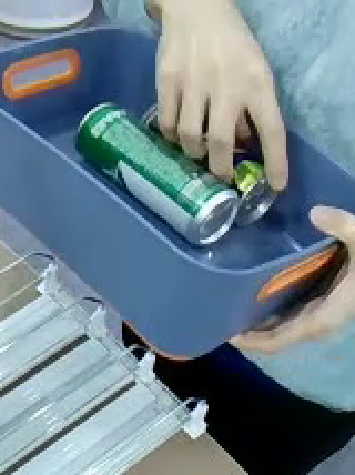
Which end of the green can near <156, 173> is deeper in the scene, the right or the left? Left.
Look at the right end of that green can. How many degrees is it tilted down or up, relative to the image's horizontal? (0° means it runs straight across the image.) 38° down.
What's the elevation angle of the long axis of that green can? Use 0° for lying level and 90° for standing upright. 0°.
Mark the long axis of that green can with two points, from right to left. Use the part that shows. <226, 231> and <83, 118>
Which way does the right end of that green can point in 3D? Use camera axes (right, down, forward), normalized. [0.69, 0.60, -0.40]
